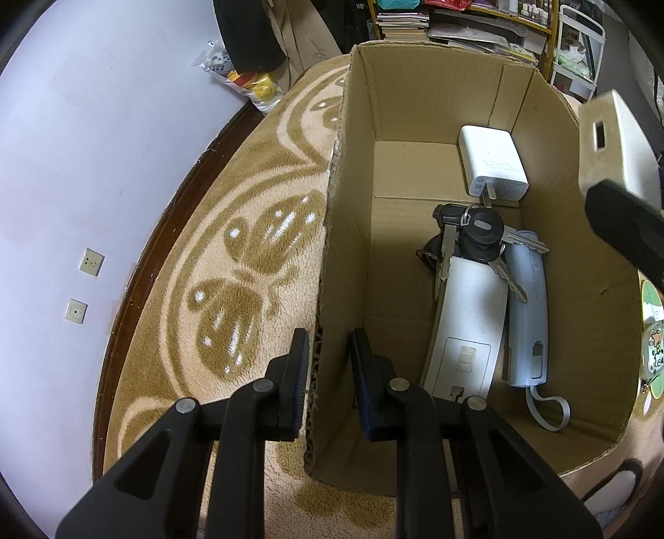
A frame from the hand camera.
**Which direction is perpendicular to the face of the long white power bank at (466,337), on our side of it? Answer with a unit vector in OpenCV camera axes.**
[-0.20, -0.23, -0.95]

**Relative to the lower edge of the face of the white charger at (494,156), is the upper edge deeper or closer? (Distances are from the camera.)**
deeper

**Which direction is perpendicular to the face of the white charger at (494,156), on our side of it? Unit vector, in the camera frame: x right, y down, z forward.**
[-0.24, -0.32, -0.92]

